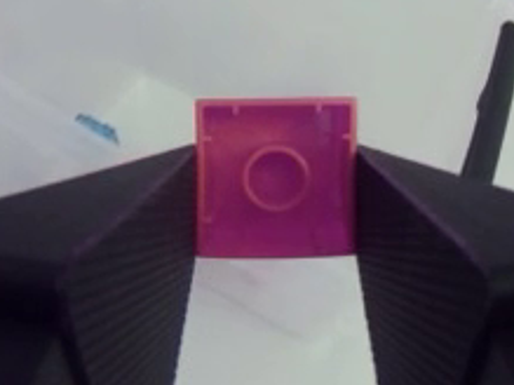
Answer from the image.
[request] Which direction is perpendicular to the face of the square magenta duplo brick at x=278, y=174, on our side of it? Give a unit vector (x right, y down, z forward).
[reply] (-0.05, 0.15, -0.99)
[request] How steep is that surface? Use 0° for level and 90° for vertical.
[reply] 38 deg
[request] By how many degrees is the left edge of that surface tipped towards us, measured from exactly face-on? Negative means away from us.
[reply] -1
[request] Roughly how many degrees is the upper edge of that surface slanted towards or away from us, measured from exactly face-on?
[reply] 7 deg towards us
